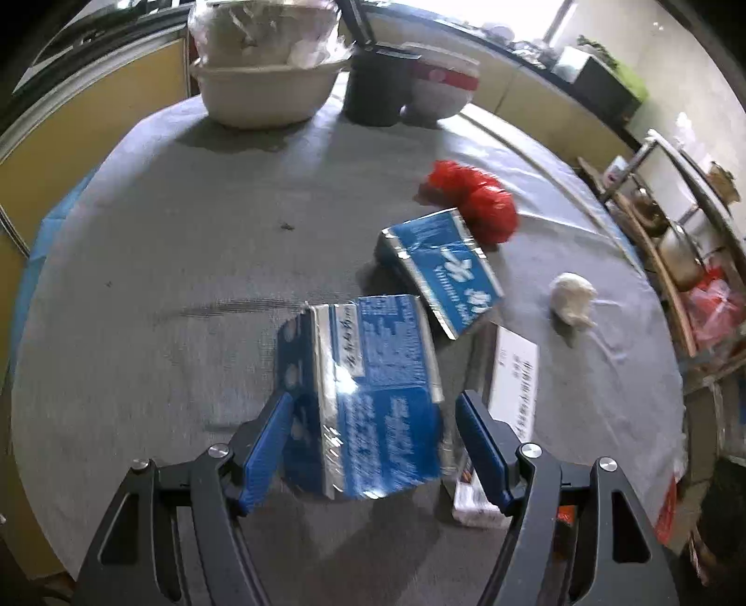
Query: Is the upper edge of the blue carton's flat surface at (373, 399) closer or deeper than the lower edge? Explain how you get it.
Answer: Normal (right, down, forward): (0.31, -0.46, -0.83)
Result: deeper
